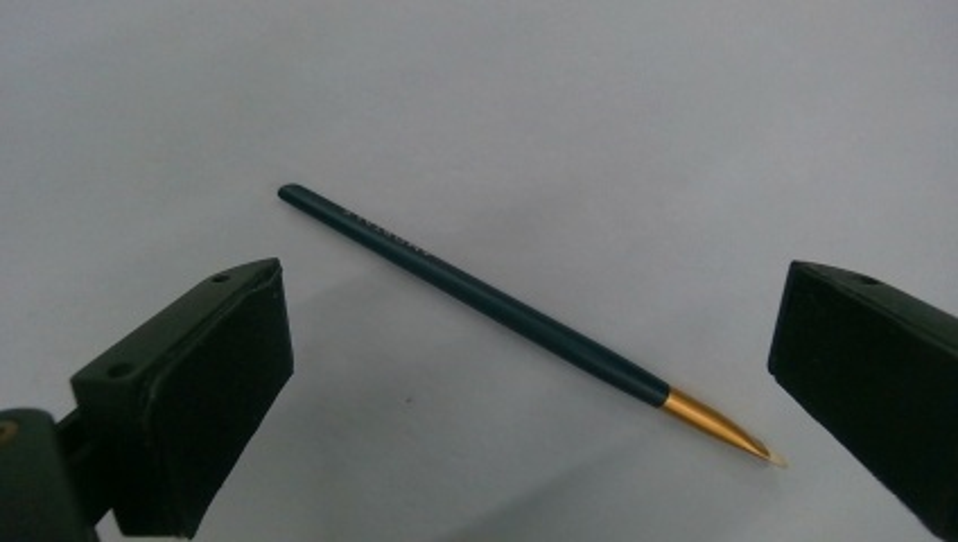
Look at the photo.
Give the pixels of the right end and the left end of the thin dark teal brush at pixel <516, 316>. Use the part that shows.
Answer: <782, 461> and <281, 187>
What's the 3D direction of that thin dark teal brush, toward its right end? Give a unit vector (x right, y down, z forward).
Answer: x=0.87, y=0.48, z=0.10
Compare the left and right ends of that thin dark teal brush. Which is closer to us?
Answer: left
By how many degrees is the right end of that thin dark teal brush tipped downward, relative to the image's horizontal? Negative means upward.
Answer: 29
